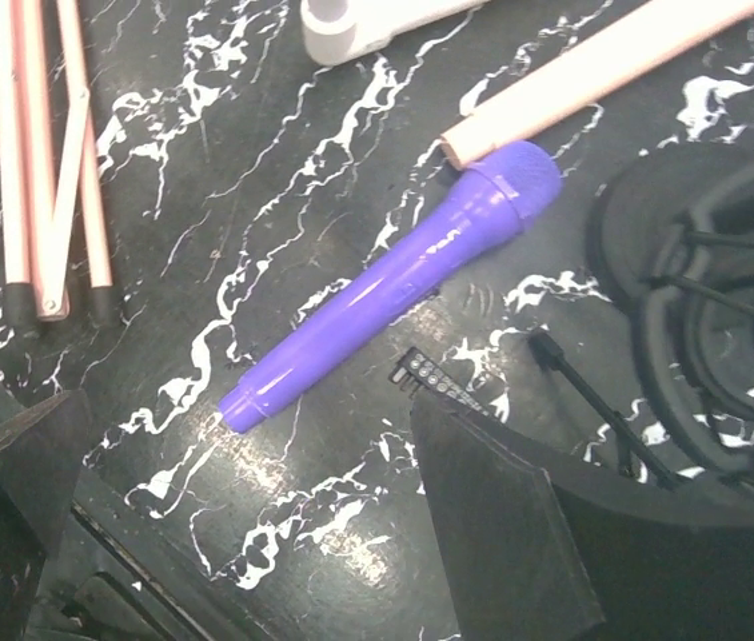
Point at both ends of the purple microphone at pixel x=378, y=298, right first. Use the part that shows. x=550, y=157 and x=226, y=423
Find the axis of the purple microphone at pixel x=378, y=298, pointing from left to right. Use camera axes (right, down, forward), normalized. x=0.77, y=-0.64, z=0.00
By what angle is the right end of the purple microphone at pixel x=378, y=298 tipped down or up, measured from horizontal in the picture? Up by 39°.
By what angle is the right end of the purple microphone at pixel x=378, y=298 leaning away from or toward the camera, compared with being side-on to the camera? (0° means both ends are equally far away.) Away from the camera by 2°.
